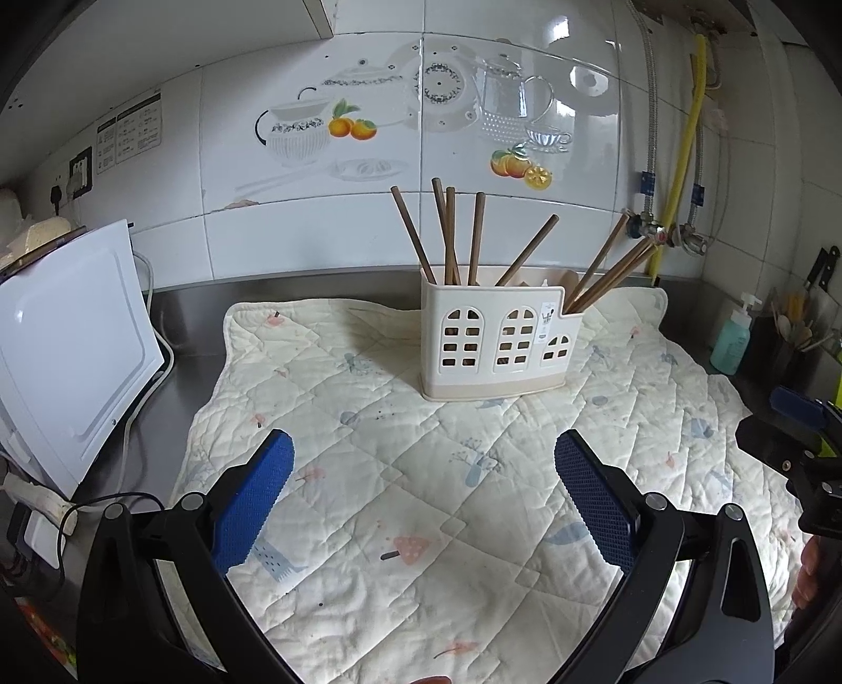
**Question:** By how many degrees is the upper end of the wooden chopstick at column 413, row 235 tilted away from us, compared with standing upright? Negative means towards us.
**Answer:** 0

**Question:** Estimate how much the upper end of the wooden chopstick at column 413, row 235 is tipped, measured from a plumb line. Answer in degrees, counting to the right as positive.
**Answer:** -22

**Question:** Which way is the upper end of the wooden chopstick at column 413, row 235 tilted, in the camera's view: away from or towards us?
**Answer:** Towards

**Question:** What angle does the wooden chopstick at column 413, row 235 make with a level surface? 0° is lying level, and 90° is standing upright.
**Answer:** 68°

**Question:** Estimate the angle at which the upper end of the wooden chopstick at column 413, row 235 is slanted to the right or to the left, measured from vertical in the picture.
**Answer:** Left by 22°

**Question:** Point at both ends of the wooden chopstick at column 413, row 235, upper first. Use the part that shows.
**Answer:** column 393, row 186 and column 433, row 285

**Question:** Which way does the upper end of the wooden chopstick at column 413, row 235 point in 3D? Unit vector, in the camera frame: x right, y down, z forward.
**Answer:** [-0.36, -0.81, -0.47]

